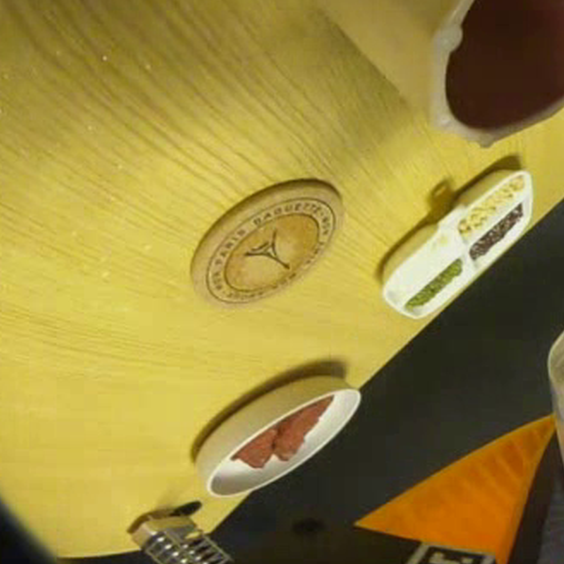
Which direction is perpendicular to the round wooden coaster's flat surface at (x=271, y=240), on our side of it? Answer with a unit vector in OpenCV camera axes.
[0.62, 0.60, -0.51]
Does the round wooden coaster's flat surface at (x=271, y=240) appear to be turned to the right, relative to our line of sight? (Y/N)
Y
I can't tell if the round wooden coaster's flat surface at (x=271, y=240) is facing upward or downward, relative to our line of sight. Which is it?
down
